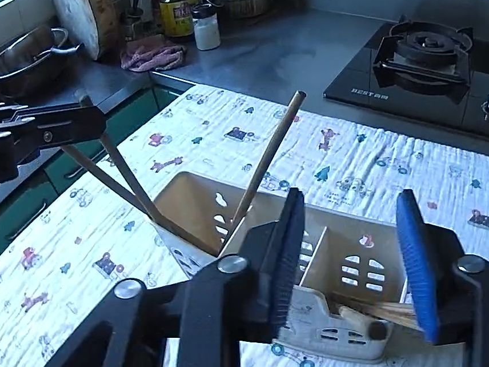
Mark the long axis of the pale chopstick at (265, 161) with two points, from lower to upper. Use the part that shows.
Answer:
(231, 232) and (301, 91)
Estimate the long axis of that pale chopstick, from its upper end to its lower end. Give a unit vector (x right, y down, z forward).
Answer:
x=-0.36, y=0.73, z=0.58
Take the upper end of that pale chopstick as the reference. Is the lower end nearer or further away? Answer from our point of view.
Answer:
further away
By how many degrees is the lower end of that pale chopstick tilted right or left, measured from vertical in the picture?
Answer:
left by 27°
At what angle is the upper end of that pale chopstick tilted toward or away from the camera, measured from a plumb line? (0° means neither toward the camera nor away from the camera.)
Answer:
away by 4°
